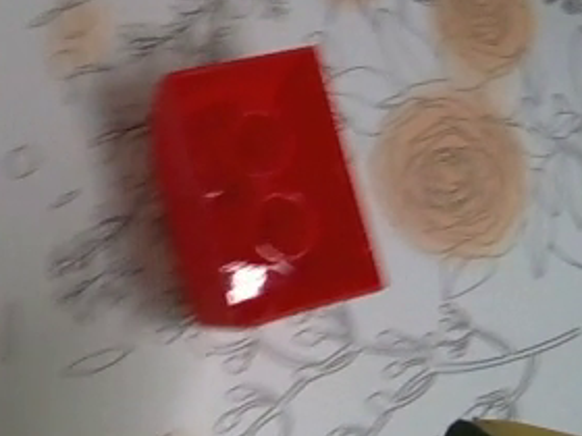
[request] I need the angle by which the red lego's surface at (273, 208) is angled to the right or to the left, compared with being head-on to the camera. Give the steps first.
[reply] Normal (right, down, forward): (0.41, -0.10, -0.91)
Result: 23° to the right
